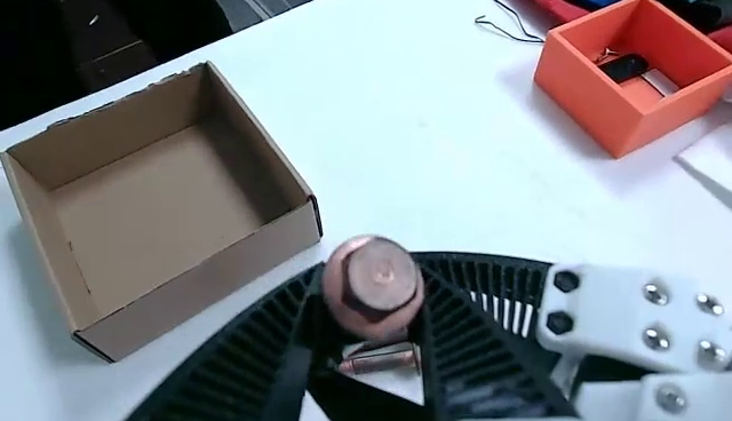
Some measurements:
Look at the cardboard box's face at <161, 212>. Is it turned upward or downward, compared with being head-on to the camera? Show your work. Normal (right, down, forward): (-0.02, -0.53, -0.85)
Result: Up
